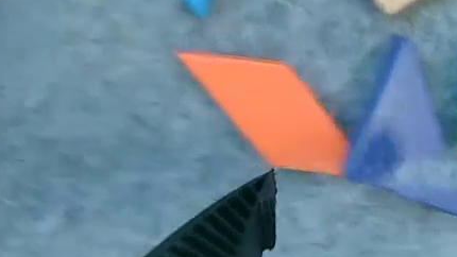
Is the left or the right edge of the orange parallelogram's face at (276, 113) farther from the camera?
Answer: The left edge
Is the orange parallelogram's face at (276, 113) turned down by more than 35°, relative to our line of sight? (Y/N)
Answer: N
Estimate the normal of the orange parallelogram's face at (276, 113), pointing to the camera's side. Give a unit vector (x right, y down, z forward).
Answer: x=-0.24, y=0.28, z=-0.93
